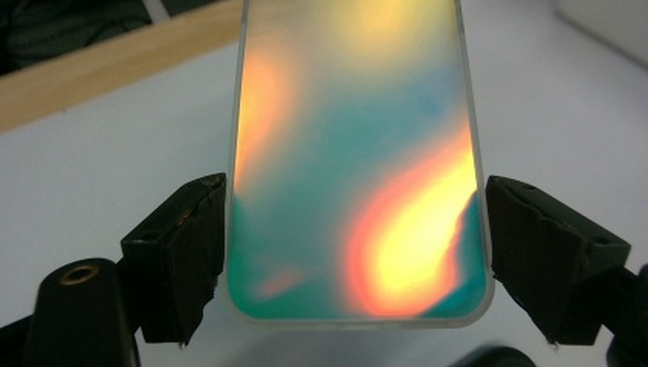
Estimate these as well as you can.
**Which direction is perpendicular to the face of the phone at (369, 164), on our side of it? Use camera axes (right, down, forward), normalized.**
[-0.01, -0.23, -0.97]

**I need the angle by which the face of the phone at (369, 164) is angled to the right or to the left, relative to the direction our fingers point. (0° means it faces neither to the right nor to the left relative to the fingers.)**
To the left by 1°.

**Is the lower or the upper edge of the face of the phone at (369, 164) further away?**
The upper edge.

